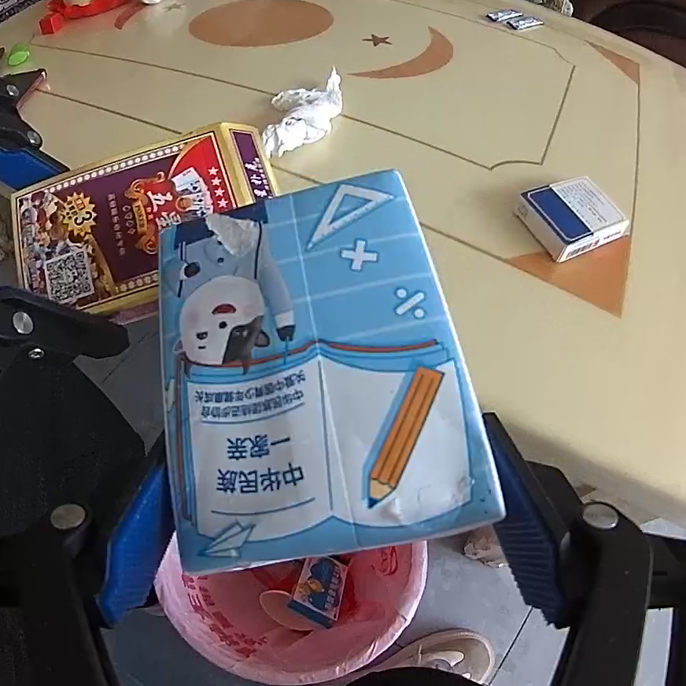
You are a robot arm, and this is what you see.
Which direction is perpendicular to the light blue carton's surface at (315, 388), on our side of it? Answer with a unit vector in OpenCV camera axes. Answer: [-0.13, -0.35, -0.93]
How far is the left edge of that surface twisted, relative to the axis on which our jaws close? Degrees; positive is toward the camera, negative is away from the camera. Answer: -8
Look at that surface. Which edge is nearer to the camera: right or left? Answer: the right edge
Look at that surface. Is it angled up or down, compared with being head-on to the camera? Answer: up
